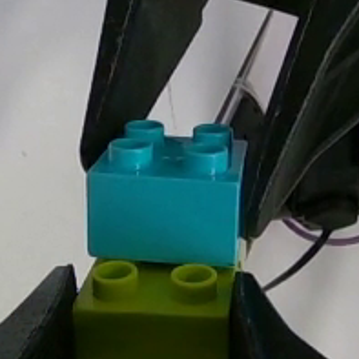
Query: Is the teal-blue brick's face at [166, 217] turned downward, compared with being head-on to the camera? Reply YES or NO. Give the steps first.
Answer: Normal (right, down, forward): (-0.10, 0.28, -0.95)
Result: YES
